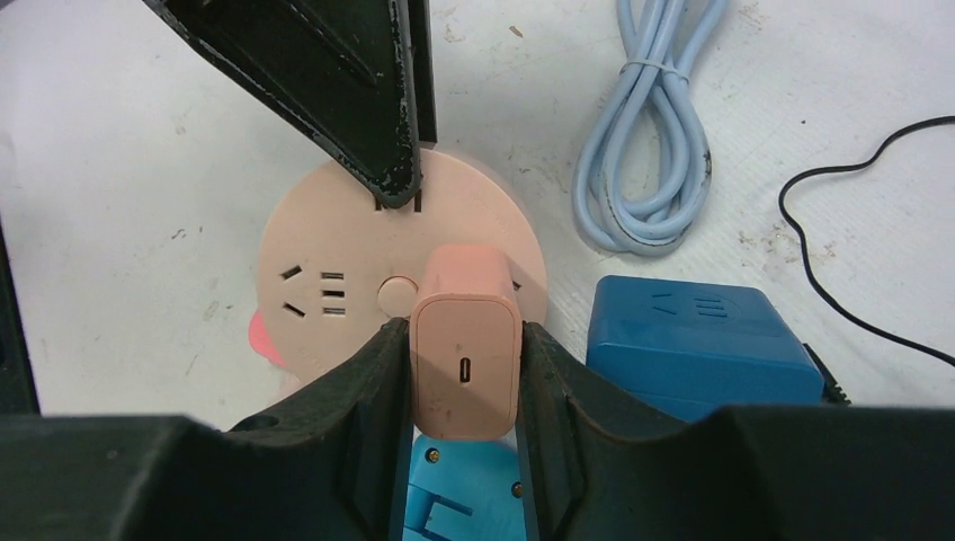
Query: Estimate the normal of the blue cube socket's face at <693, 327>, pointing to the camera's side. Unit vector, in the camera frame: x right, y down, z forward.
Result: [-0.01, -0.94, -0.35]
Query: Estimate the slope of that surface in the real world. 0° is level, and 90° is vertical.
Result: 48°
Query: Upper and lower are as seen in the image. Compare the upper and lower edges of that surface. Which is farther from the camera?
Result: the upper edge
